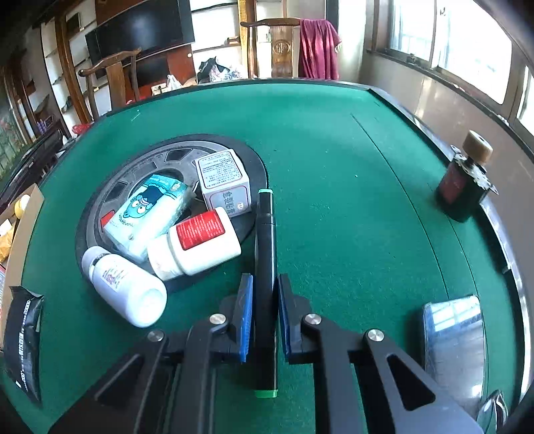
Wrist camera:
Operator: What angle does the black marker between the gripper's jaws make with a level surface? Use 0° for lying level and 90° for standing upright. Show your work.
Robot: Ends: upper [265, 189]; lower [265, 397]
Axis, lower to upper (right, down, forward): x=-0.01, y=-0.78, z=0.62
Up: x=-0.03, y=-0.63, z=-0.78
Result: 0 deg
